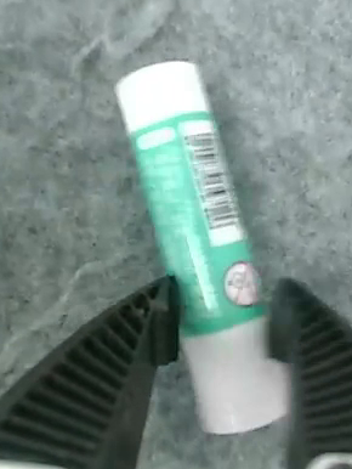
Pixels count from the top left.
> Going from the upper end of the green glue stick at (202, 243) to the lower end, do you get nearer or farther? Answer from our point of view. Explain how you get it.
Ends: lower (254, 428); upper (152, 64)
Axis, upper to lower (right, down, forward): (0.26, 0.95, -0.16)
Result: nearer
